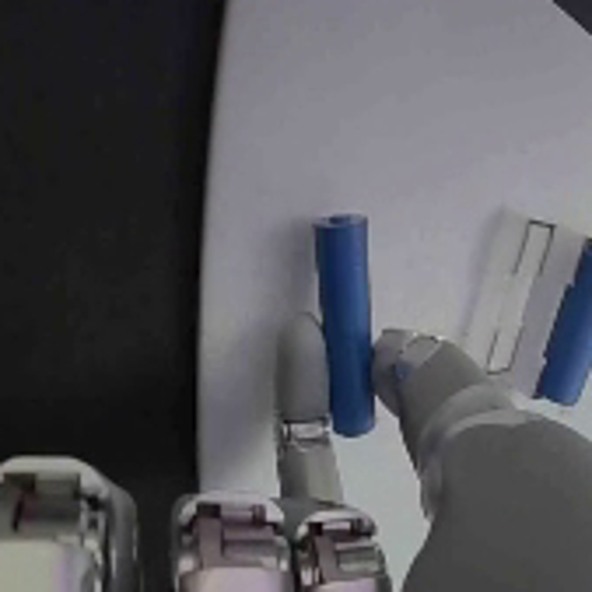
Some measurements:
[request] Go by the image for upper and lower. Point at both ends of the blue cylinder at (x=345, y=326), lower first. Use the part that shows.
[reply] (x=353, y=436) and (x=338, y=214)
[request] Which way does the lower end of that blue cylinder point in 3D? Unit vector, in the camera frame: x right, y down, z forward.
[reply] [0.11, 0.97, 0.19]
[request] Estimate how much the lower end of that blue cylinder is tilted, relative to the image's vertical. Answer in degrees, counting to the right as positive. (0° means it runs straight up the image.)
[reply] 4
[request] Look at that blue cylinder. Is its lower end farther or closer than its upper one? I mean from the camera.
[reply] farther
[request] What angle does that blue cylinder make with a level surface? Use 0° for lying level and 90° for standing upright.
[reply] 13 deg
